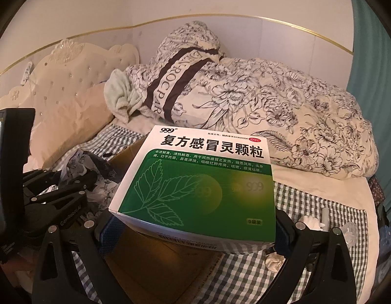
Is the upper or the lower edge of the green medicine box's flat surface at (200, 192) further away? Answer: the upper edge
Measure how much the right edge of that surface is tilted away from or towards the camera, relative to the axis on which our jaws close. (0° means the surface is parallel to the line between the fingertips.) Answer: 1° towards the camera
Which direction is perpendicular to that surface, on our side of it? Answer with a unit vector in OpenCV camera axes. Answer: (-0.01, -0.63, -0.77)
